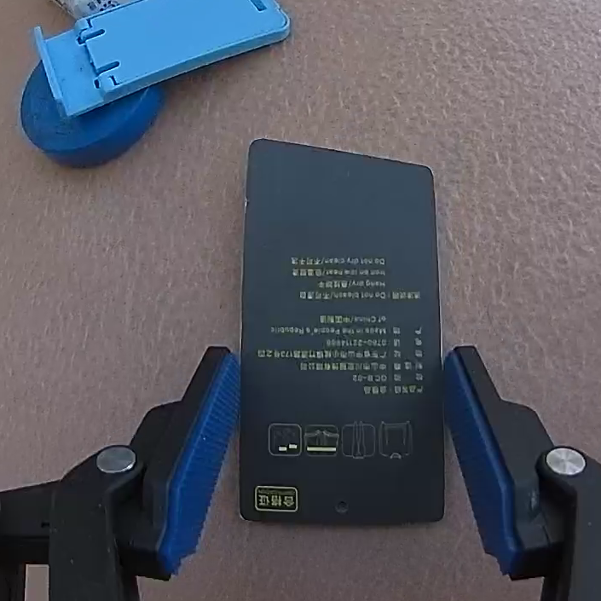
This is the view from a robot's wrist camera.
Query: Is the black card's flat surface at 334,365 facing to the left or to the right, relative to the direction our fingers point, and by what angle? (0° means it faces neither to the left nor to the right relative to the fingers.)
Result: To the left by 1°.
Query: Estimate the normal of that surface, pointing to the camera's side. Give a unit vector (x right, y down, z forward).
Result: x=-0.08, y=-0.16, z=-0.98
